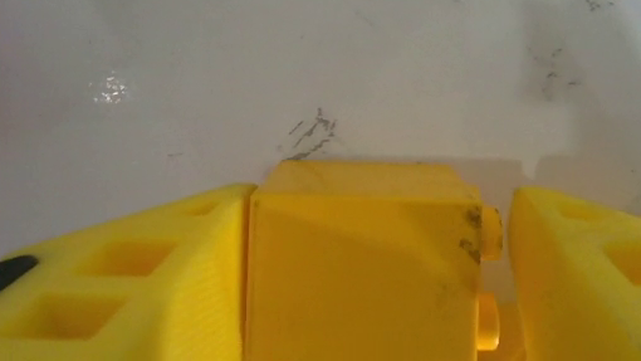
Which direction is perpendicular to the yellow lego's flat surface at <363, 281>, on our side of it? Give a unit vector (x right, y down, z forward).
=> [-0.07, 0.17, -0.98]
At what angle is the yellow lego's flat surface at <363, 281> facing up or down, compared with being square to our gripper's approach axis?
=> up by 34°
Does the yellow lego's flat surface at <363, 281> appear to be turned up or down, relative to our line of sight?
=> down
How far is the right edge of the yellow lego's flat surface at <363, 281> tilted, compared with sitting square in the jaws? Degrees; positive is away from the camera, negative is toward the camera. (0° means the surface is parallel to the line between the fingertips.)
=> 4
